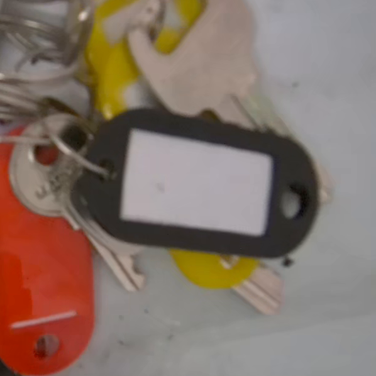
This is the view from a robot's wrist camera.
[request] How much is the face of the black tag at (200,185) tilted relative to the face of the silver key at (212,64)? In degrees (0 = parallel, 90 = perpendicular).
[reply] 7°
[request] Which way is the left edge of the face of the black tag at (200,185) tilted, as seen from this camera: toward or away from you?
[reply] toward me
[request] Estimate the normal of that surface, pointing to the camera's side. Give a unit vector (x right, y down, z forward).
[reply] x=0.51, y=-0.01, z=-0.86
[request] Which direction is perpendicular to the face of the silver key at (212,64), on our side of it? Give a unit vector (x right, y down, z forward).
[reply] x=0.61, y=0.01, z=-0.79
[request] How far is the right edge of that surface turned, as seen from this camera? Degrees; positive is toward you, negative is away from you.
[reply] -41
